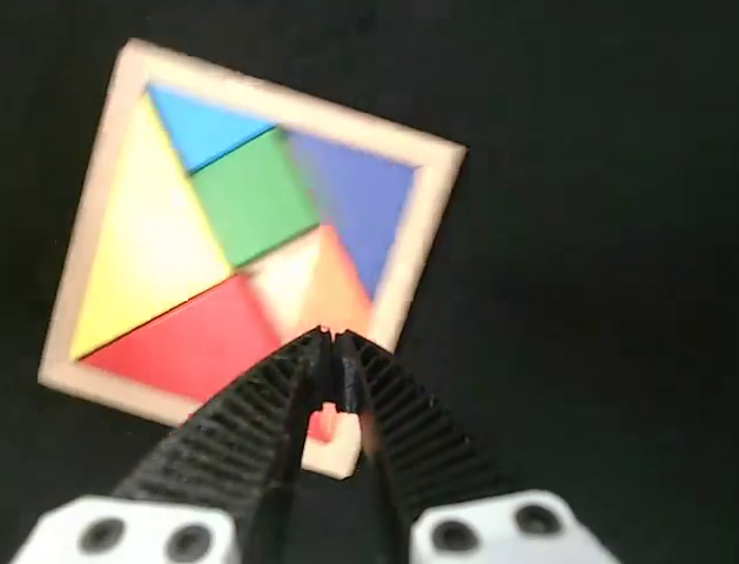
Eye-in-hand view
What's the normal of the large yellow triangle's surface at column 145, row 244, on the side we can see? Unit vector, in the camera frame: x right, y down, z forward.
[-0.09, 0.14, -0.99]
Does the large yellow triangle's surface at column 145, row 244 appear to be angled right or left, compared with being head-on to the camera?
left
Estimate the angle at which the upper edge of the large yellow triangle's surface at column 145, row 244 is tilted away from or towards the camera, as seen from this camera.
towards the camera by 5°
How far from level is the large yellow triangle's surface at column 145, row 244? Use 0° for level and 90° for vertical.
1°
